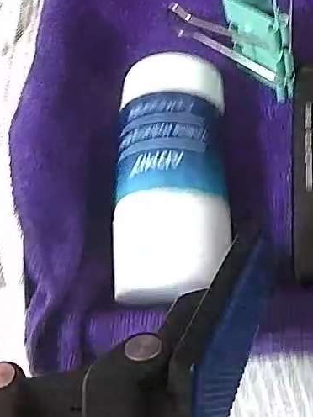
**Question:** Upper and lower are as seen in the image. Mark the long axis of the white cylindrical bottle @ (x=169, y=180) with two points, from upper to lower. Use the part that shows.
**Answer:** (x=177, y=52) and (x=171, y=308)

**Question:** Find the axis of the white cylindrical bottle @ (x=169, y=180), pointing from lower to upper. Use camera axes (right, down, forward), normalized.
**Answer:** [0.03, -0.94, 0.35]

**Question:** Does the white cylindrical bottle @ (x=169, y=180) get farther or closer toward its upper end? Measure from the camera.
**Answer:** farther

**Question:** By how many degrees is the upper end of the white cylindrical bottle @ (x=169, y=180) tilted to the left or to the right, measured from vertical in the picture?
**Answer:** right by 1°

